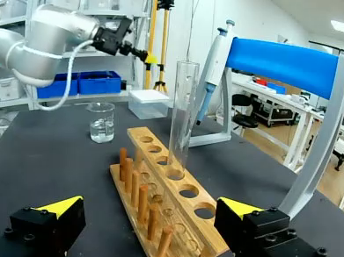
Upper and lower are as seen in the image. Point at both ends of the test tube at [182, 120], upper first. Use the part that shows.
[188, 61] and [173, 179]
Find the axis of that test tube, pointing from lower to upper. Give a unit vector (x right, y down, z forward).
(0.10, -0.87, -0.48)
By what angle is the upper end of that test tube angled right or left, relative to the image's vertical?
8 degrees right
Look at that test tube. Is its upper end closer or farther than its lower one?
closer
